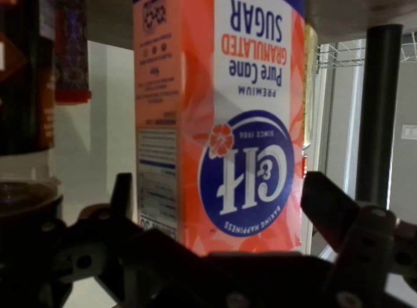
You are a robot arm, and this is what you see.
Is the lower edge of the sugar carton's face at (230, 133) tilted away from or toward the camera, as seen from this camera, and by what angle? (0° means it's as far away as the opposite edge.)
1° away from the camera

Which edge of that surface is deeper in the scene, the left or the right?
the right edge

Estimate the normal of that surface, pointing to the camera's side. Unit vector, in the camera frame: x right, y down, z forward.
[0.70, 0.07, -0.71]

